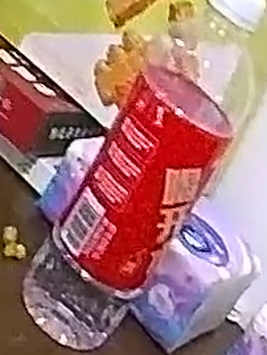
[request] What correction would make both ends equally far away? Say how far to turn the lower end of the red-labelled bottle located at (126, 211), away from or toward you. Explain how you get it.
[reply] Ends: lower (49, 335); upper (195, 82)
Axis, upper to lower (right, down, forward): x=-0.50, y=0.78, z=0.39
Result: Turn it toward me by 25 degrees
